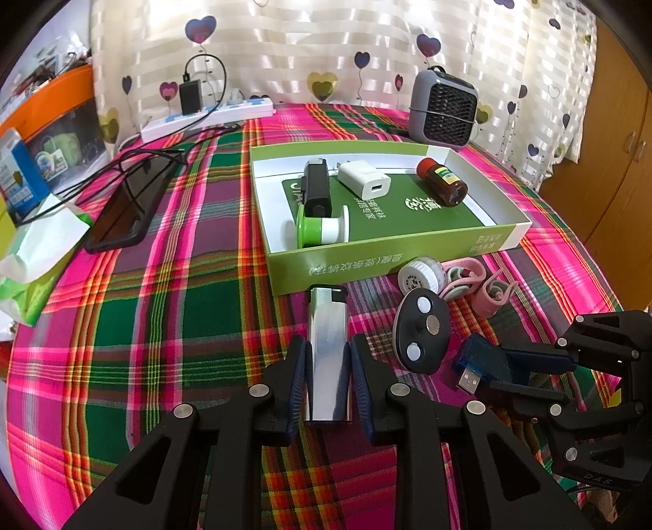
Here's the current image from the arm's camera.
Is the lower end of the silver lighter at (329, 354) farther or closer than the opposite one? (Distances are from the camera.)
closer
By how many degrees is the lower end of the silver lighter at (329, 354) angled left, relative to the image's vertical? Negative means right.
0
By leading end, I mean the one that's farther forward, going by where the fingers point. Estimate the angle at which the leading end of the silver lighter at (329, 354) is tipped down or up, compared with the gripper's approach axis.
up by 39 deg
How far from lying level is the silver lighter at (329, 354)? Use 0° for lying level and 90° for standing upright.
3 deg
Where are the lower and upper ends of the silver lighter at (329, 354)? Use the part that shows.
(329, 423) and (330, 285)
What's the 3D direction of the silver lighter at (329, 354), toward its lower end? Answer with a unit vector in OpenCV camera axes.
x=-0.01, y=0.78, z=-0.62
